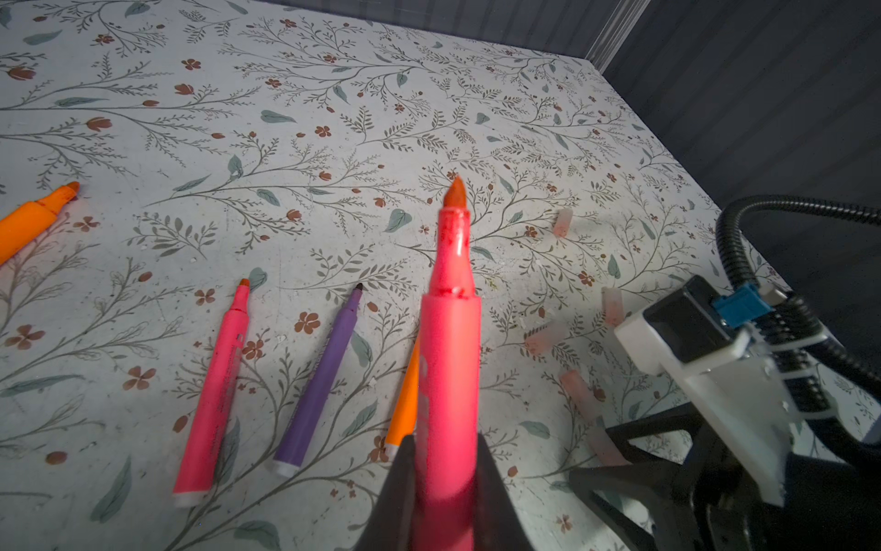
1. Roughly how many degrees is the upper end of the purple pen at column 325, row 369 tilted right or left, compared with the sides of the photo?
22 deg right
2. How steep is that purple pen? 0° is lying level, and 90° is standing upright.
0 deg
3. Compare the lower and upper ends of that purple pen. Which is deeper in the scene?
Upper
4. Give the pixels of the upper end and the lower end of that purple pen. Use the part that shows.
column 360, row 283 and column 282, row 476
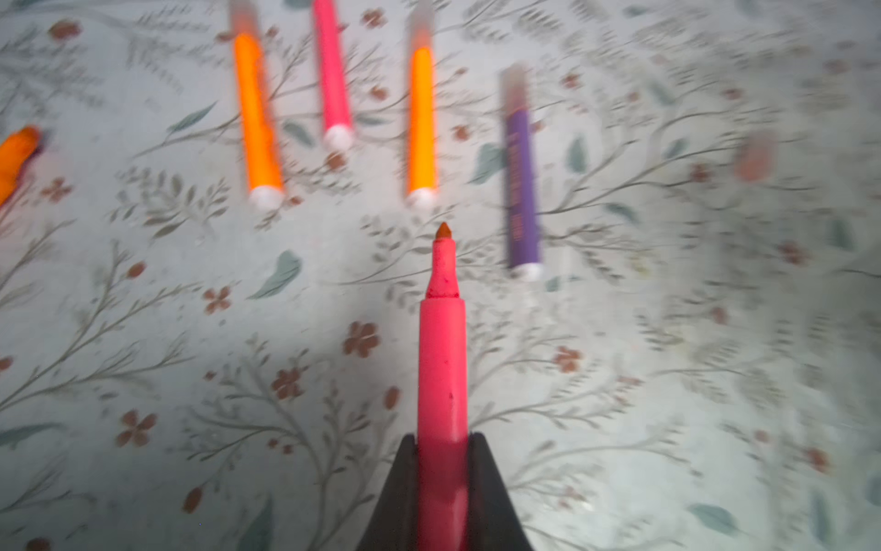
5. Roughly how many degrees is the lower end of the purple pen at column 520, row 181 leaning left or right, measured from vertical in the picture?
2 deg right
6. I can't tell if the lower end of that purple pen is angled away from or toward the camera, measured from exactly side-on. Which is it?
Toward
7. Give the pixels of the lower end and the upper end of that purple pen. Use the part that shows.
column 525, row 281 and column 515, row 64
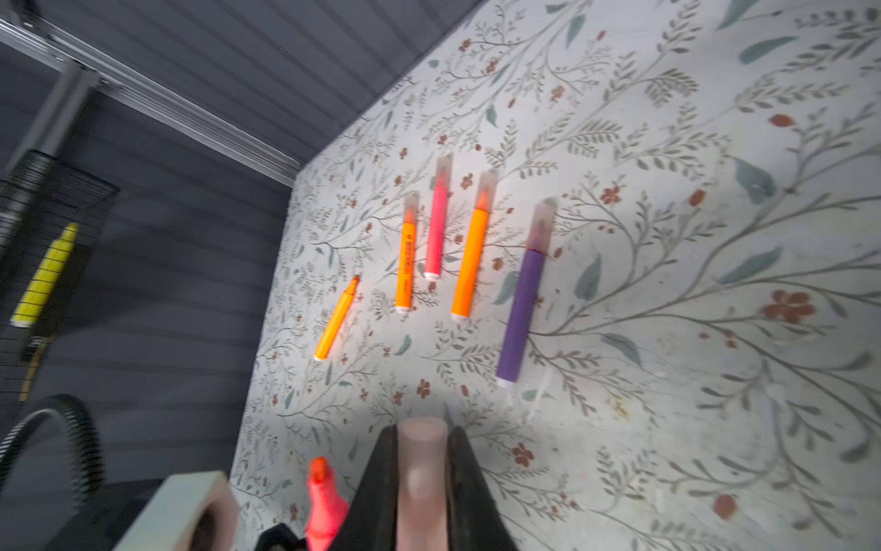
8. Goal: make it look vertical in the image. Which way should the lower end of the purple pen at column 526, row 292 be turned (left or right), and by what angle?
Turn it 13 deg right
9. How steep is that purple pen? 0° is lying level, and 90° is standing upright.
2 deg
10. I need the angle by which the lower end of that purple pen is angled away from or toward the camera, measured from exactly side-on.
11 deg toward
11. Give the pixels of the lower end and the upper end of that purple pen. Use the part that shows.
column 504, row 385 and column 548, row 198
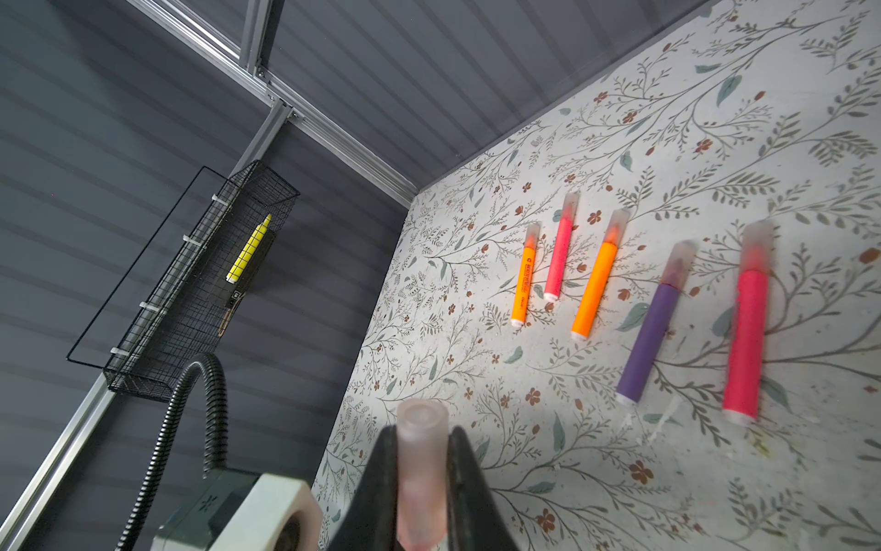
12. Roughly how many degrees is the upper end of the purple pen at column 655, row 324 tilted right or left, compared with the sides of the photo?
21 deg right
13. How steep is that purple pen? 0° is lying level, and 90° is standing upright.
1 deg
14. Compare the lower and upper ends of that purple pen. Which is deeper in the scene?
Upper
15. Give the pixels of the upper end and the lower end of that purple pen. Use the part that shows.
column 687, row 240 and column 623, row 405
